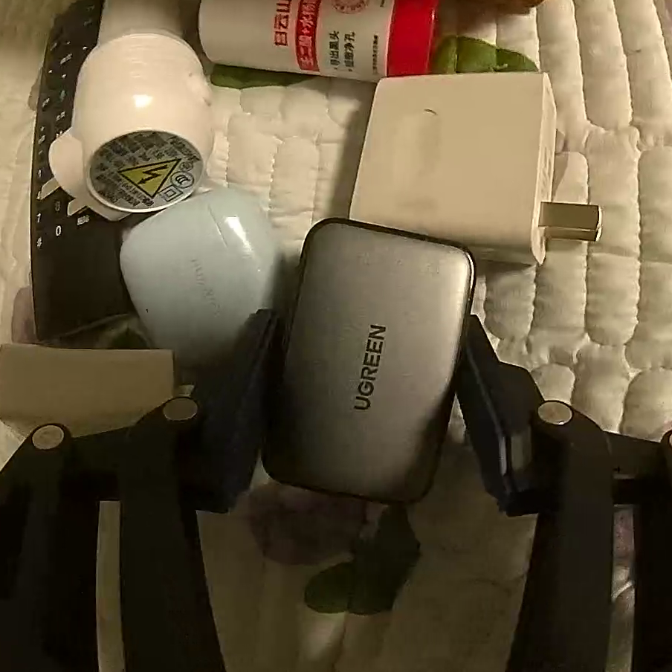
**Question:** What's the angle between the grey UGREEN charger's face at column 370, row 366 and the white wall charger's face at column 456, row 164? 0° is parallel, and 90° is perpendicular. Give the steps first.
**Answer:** Normal (right, down, forward): x=-0.13, y=0.04, z=-0.99
Other normal: x=-0.50, y=-0.02, z=-0.87
Result: 23 degrees

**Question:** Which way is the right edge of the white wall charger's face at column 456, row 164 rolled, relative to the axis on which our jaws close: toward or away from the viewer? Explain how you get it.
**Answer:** Normal (right, down, forward): x=-0.50, y=-0.02, z=-0.87
Line between the fingertips: x=1.00, y=0.01, z=-0.06
Result: Toward the viewer

